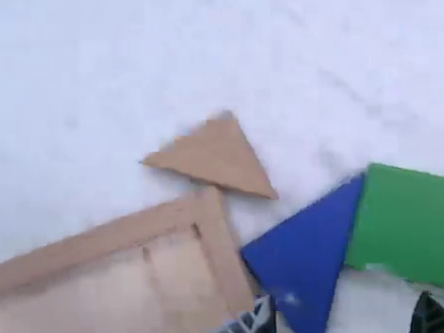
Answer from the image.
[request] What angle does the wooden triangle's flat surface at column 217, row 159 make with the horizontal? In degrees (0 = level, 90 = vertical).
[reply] 2°
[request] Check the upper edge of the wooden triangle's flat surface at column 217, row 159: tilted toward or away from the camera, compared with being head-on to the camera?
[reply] Away from the camera
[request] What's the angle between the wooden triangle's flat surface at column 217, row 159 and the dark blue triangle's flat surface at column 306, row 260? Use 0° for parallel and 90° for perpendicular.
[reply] 1°
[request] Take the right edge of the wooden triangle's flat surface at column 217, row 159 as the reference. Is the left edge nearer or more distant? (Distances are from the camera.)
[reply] More distant
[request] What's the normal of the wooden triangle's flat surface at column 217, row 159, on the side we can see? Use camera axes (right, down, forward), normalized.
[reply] [-0.33, -0.14, -0.93]
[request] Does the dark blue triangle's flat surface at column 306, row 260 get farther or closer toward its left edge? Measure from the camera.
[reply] Farther
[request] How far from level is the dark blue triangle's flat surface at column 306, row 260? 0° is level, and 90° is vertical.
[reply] 1°
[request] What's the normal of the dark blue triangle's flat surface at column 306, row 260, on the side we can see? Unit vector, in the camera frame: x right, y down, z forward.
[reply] [-0.33, -0.11, -0.94]
